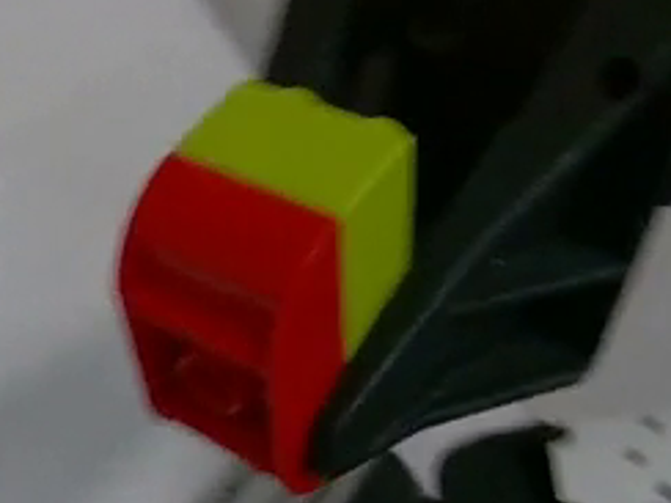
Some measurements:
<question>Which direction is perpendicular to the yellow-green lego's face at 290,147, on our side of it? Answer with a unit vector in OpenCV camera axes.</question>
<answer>(-0.01, -0.68, -0.74)</answer>
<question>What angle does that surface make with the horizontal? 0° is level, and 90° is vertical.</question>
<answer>49 degrees</answer>
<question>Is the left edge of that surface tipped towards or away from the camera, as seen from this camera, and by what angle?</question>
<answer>4 degrees away from the camera</answer>
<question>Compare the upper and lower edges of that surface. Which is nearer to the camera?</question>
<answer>the lower edge</answer>
